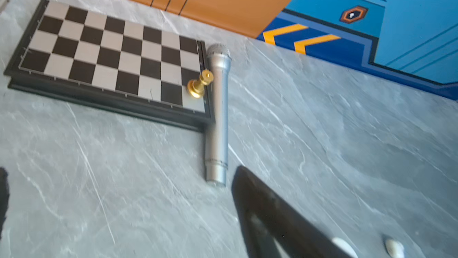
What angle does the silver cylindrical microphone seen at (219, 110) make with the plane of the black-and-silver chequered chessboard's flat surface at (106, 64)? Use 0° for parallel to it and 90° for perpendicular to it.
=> 4°
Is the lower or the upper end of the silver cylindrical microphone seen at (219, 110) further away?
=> Upper
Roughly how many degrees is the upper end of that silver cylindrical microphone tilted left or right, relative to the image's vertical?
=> Right by 2°
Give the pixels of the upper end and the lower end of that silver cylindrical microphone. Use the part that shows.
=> (221, 43) and (216, 185)
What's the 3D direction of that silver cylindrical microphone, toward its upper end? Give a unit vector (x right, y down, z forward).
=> [0.07, -0.91, 0.41]
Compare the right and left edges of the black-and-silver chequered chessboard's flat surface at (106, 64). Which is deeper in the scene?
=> Right
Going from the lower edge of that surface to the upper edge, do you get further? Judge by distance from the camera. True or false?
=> True
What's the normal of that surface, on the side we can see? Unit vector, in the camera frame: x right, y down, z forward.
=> [0.54, -0.38, -0.75]
